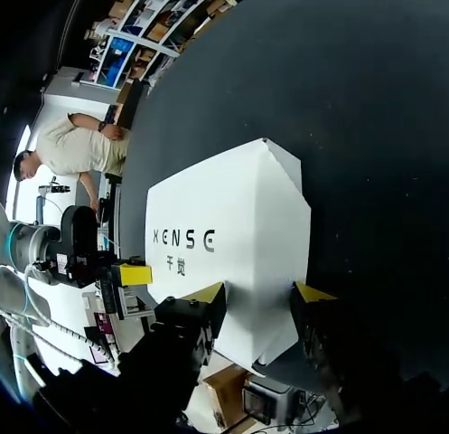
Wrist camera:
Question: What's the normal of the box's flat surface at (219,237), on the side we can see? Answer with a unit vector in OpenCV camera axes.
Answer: x=-0.77, y=-0.05, z=-0.63

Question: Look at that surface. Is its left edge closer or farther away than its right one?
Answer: farther away

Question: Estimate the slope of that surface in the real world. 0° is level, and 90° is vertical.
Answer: 2°

